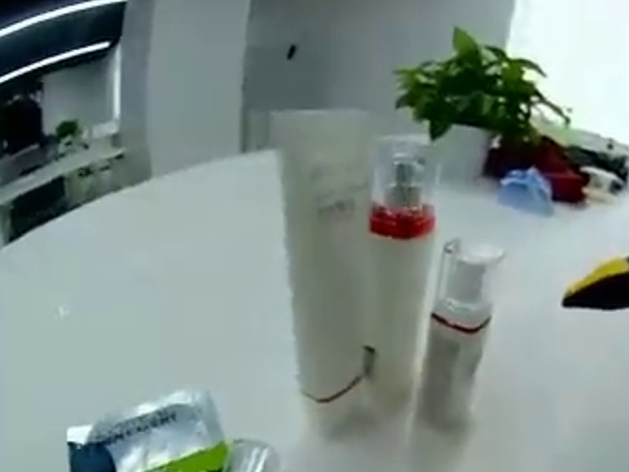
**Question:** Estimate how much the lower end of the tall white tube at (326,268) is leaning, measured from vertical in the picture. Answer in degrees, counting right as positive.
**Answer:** 1

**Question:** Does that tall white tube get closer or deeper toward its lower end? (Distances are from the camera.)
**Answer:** Deeper

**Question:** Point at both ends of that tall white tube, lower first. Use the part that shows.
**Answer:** (334,430) and (329,109)

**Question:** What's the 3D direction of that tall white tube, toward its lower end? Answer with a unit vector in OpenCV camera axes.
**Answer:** x=0.04, y=0.93, z=0.35

